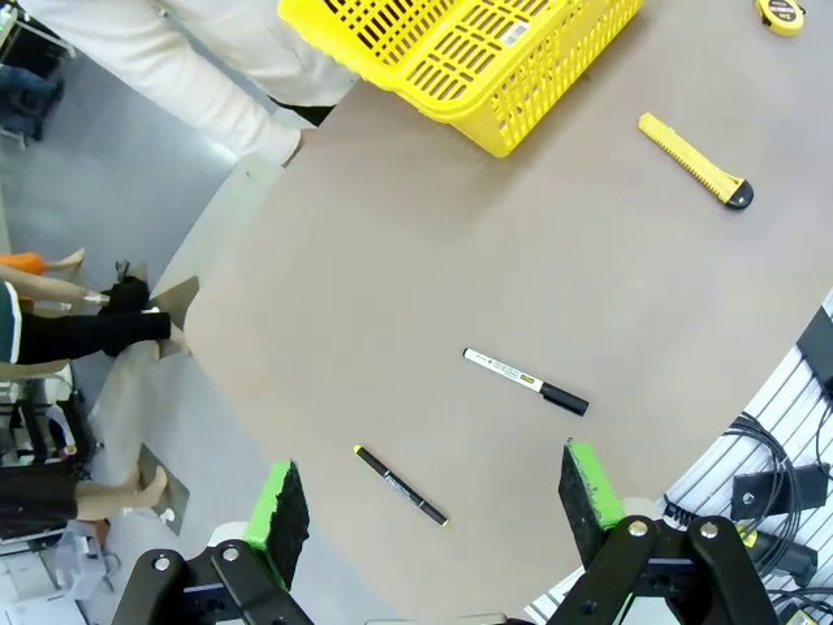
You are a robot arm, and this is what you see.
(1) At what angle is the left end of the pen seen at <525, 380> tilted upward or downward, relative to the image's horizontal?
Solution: 25 deg up
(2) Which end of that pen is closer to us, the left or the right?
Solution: right
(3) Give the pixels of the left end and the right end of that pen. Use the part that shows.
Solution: <463, 351> and <586, 409>
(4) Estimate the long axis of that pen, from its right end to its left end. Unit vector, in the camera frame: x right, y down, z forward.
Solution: [-0.83, -0.38, 0.42]
